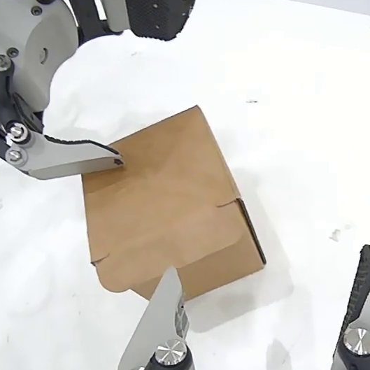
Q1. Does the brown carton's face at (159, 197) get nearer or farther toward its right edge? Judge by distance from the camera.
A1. nearer

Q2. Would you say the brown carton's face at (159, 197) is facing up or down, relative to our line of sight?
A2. up

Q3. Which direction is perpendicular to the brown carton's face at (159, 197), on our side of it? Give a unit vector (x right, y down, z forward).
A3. (-0.39, -0.55, -0.74)

